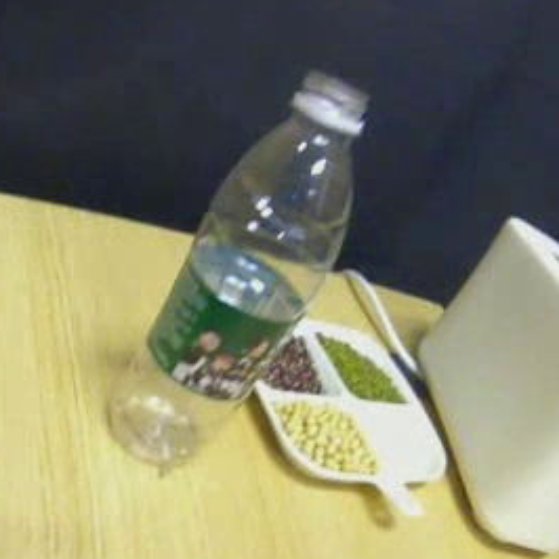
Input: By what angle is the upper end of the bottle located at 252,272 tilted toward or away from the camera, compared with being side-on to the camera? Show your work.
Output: Ends: upper 339,80; lower 136,454
Axis, lower to upper (right, down, forward): (0.47, -0.84, -0.26)
Result: Toward the camera by 17°.
